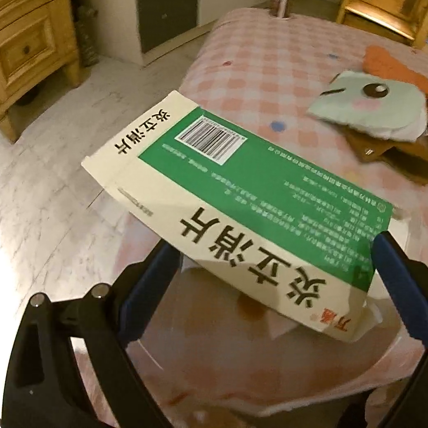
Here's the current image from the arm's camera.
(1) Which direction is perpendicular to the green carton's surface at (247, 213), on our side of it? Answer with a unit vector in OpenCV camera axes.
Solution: [0.00, -0.43, -0.90]
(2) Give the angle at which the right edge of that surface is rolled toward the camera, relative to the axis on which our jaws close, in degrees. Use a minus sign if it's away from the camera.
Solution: -11
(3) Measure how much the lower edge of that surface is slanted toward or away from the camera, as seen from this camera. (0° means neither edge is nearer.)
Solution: 26 deg toward the camera
